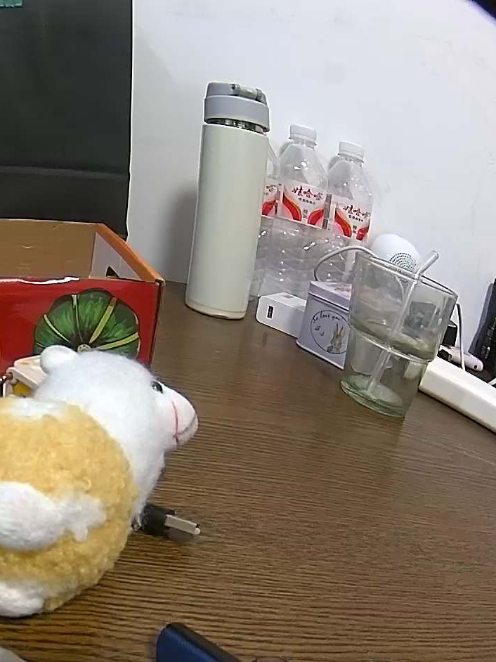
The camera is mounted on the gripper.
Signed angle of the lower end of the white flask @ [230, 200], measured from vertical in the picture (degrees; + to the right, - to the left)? -7
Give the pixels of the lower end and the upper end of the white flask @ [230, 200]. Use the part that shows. [212, 317] and [241, 84]
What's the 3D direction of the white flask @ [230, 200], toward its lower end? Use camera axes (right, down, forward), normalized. x=-0.24, y=0.94, z=0.25
